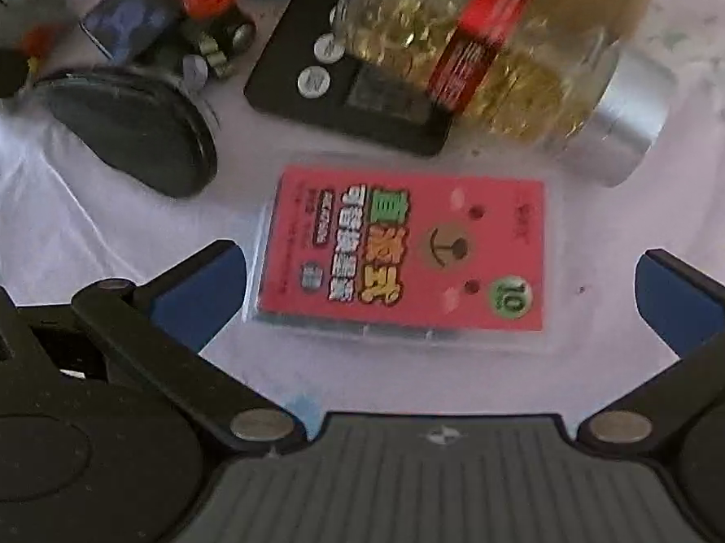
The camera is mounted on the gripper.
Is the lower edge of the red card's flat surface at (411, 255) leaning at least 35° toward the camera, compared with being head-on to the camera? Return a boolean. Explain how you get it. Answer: Normal (right, down, forward): [-0.15, -0.27, -0.95]
Result: False
